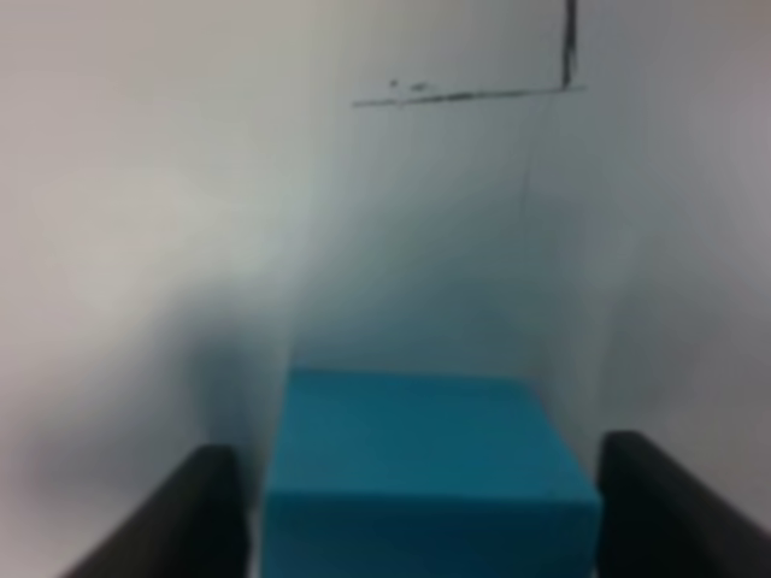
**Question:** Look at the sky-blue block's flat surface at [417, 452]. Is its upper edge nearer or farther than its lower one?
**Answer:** farther

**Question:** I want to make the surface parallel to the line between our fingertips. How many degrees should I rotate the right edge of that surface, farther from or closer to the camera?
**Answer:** turn it closer to the camera by 2°

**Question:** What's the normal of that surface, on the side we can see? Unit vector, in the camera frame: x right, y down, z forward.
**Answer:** (0.05, -0.96, -0.26)

